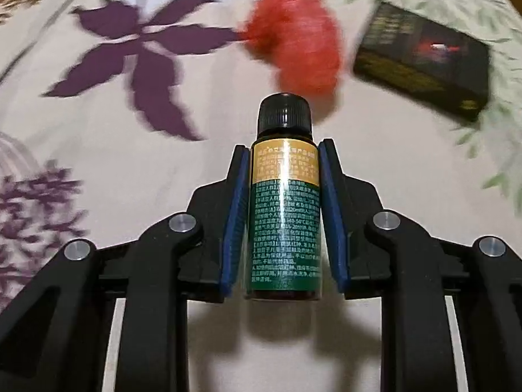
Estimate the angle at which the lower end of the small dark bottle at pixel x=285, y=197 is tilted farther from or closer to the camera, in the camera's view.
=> 21 degrees closer
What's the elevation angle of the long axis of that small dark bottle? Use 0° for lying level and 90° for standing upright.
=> 4 degrees
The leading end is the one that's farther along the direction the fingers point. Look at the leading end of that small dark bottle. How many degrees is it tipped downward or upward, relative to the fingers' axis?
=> 34 degrees up
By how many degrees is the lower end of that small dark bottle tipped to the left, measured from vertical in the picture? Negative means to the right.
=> 4
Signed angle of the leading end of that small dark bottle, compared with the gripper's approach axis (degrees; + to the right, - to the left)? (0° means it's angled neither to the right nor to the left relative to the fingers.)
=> 4
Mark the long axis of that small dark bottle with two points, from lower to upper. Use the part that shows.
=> x=278, y=300 and x=291, y=93
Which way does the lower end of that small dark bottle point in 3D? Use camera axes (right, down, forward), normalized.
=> x=-0.09, y=0.94, z=-0.33
